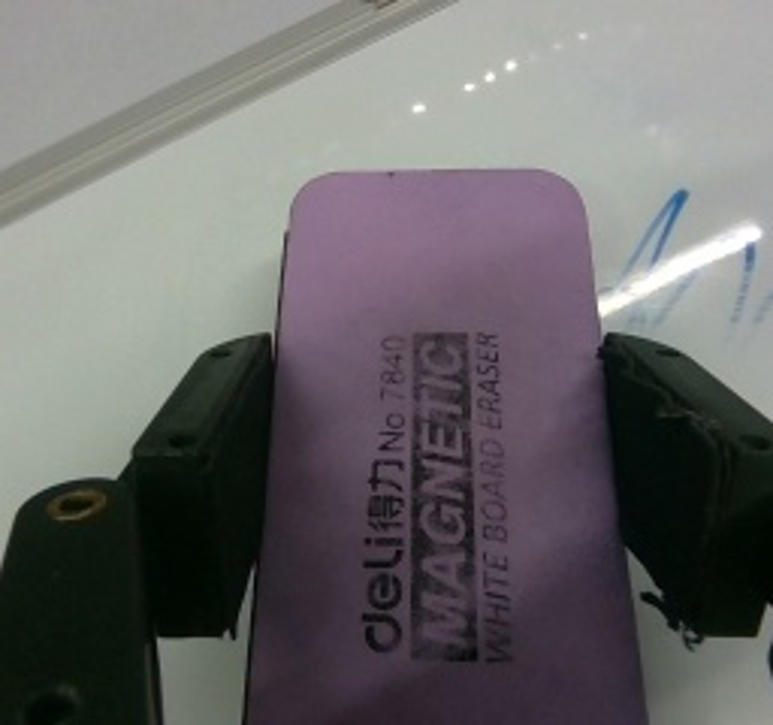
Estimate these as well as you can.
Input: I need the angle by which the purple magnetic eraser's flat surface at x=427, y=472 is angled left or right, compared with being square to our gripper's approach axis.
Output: left by 1 deg
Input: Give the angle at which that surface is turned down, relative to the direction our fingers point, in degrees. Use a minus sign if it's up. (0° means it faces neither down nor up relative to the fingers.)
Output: -42
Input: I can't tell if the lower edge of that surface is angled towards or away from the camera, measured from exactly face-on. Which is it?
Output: towards
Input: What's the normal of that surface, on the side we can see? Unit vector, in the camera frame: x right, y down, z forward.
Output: (0.00, -0.42, -0.91)
